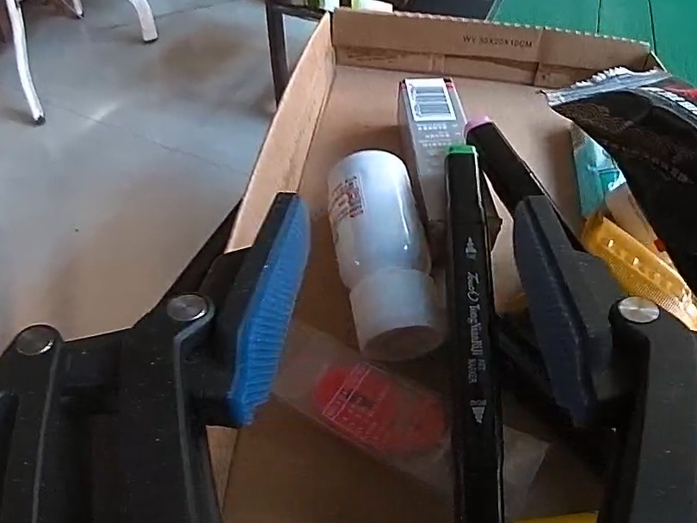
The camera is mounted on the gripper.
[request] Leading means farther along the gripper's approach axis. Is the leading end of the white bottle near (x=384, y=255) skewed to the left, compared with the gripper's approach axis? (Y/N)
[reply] Y
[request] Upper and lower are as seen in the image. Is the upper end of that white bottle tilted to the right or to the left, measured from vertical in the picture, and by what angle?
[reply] left by 12 deg
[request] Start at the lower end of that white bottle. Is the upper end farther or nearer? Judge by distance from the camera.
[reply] farther
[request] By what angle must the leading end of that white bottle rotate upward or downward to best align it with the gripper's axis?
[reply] turn it down by 28 deg
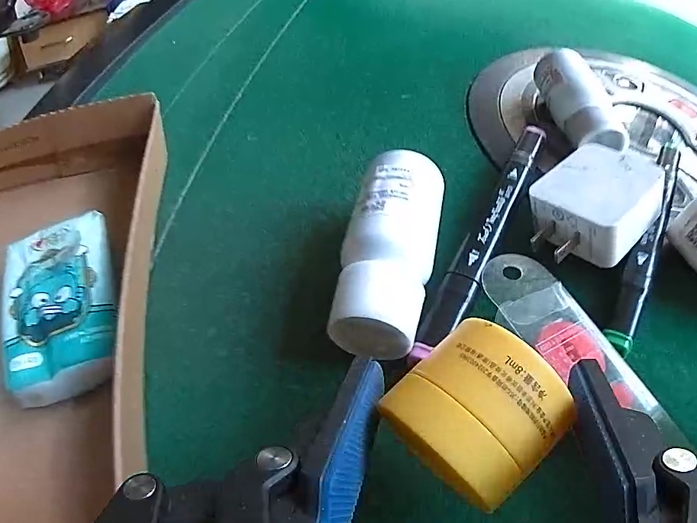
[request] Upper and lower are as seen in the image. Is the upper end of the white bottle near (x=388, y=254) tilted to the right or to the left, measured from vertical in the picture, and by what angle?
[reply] right by 10 deg
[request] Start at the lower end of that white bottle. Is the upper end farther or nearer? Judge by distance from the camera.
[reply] farther
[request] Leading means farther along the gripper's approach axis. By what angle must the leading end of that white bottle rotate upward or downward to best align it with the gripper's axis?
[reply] turn it down by 41 deg
